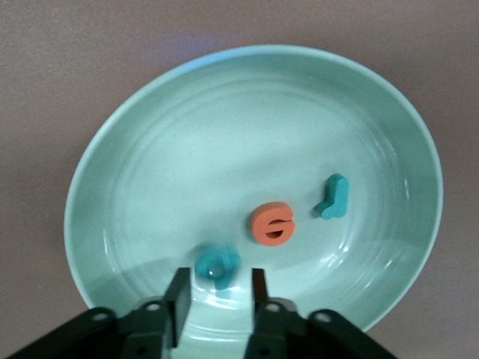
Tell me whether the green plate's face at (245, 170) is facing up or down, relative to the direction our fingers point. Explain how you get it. Normal (right, down, forward): x=0.13, y=0.38, z=-0.92
Fingers: x=0.00, y=-0.11, z=0.99
Result: down
